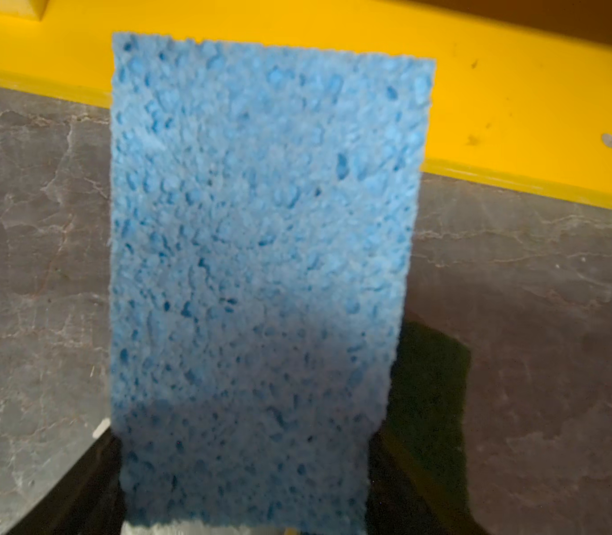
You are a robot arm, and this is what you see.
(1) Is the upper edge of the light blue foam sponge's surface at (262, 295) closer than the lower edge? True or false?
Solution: True
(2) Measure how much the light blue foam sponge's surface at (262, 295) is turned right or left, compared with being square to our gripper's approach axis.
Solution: Left by 1°
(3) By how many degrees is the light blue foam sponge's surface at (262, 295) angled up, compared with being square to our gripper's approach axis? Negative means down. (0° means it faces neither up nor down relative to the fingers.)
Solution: 22
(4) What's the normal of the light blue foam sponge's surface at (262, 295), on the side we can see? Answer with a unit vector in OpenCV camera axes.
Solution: (0.22, 0.11, -0.97)
